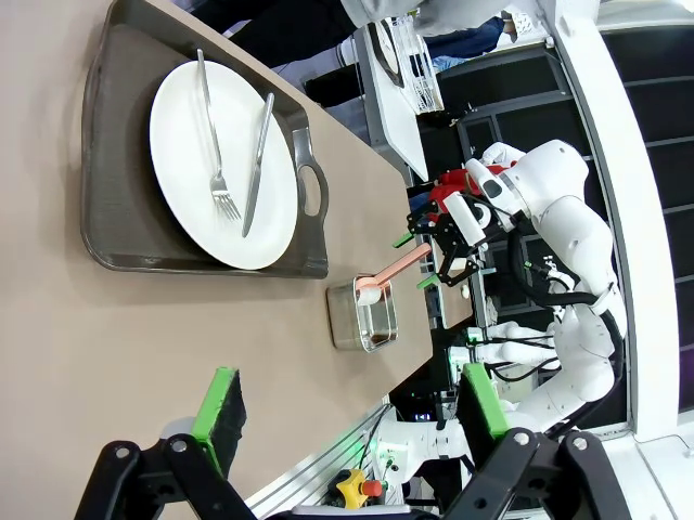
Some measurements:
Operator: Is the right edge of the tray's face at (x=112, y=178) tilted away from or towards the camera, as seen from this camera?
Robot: away
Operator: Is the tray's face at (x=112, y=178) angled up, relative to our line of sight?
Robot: yes
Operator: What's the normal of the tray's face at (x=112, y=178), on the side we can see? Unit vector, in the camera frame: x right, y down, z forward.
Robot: [0.86, -0.17, -0.48]
